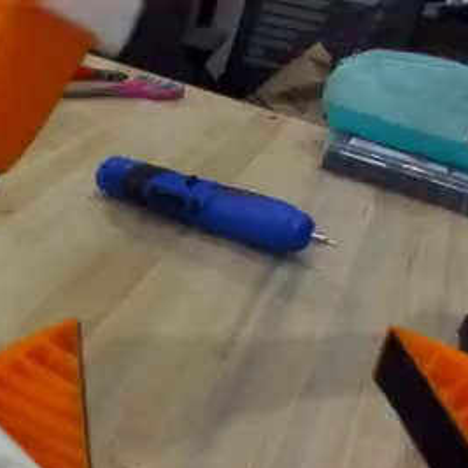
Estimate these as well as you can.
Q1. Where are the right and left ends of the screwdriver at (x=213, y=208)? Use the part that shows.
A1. (x=335, y=246) and (x=97, y=171)

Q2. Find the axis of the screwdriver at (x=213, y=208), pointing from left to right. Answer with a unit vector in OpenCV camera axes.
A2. (0.94, 0.32, -0.10)

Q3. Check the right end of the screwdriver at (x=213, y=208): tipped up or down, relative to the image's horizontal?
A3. Down

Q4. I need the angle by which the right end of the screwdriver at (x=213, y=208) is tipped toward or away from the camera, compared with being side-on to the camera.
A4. 8° toward

